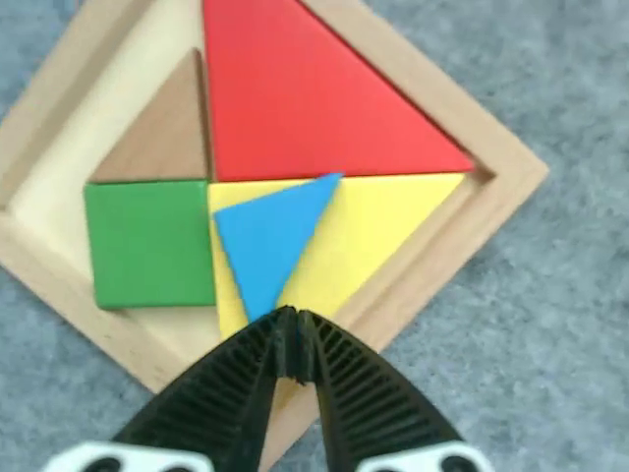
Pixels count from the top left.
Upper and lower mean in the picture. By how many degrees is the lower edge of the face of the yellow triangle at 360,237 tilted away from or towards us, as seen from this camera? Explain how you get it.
Normal (right, down, forward): [-0.11, 0.15, -0.98]
Result: away from us by 9°
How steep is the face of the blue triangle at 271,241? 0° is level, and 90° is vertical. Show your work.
Normal (right, down, forward): [-0.10, 0.14, -0.99]
Up: [-0.09, 0.13, -0.99]
Result: 1°
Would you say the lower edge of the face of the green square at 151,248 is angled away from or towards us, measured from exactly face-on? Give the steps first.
Normal (right, down, forward): [-0.10, 0.12, -0.99]
Result: away from us
